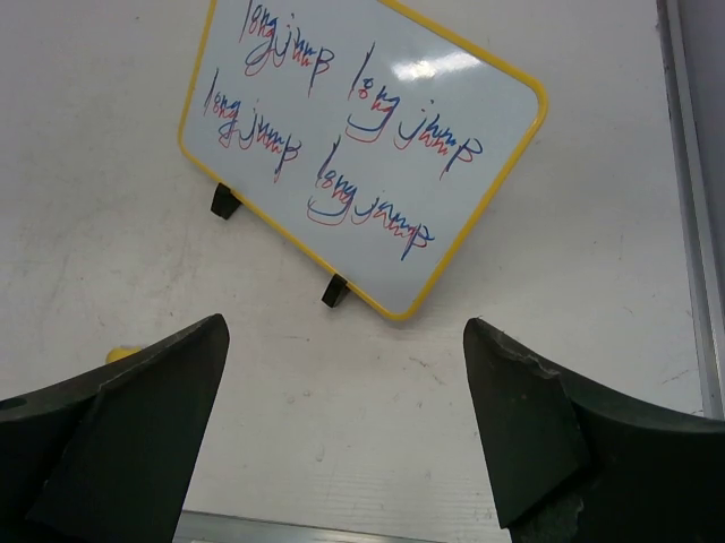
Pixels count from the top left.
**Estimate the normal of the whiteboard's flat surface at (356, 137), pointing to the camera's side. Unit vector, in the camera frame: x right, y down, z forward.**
(-0.49, 0.25, -0.84)

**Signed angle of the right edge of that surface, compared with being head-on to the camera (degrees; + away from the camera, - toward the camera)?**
-30

